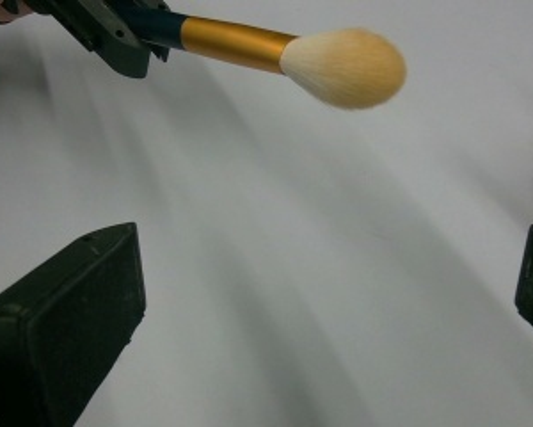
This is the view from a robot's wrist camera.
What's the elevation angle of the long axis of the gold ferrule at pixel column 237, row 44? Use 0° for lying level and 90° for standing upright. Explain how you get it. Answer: Ends: left column 181, row 32; right column 291, row 55
Axis, right to left (right, down, forward): x=-0.81, y=-0.35, z=0.47
Up: x=-0.06, y=-0.56, z=-0.83
Result: 8°
